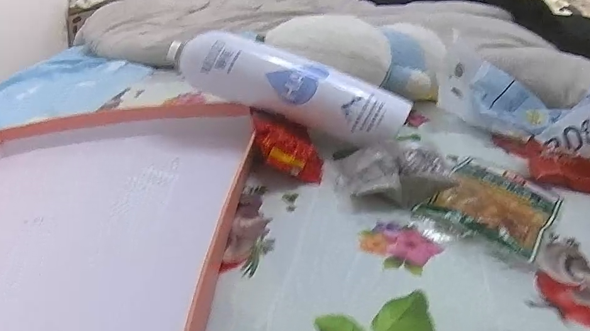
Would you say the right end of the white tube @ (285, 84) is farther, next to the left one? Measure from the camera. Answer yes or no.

no

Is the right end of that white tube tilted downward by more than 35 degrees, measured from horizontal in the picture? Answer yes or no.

no

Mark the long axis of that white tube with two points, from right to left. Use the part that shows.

(398, 133) and (170, 47)

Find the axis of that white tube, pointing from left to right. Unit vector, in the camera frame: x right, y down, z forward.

[0.90, 0.41, -0.14]

